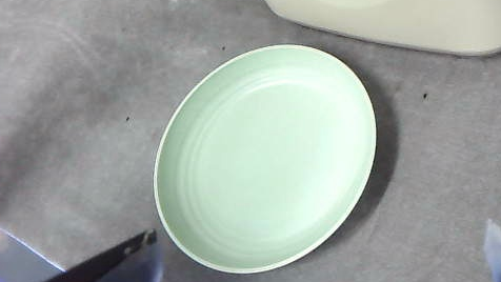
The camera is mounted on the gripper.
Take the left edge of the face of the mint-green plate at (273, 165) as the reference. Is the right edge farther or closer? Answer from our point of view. closer
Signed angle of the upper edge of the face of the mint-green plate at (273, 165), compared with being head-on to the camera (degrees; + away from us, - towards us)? 22
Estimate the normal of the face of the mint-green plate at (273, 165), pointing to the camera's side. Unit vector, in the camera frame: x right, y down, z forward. (-0.47, -0.38, -0.80)
